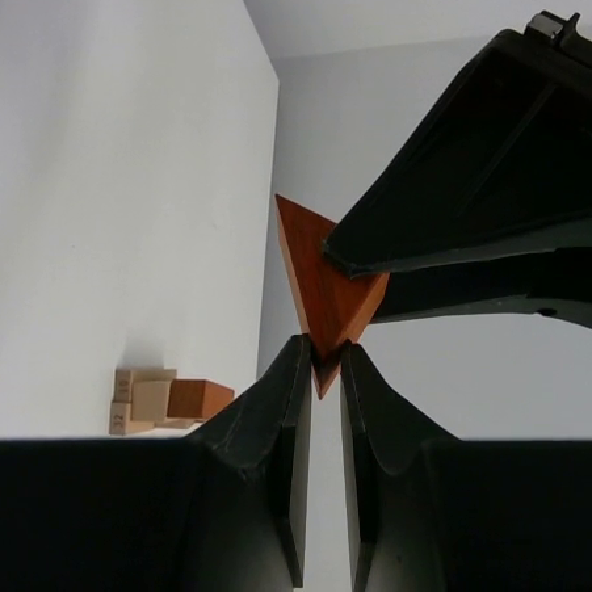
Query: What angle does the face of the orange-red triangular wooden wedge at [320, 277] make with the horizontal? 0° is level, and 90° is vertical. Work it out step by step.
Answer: Normal (right, down, forward): [0.01, -0.52, -0.85]
Up: [0.96, -0.02, -0.26]
Result: 76 deg.
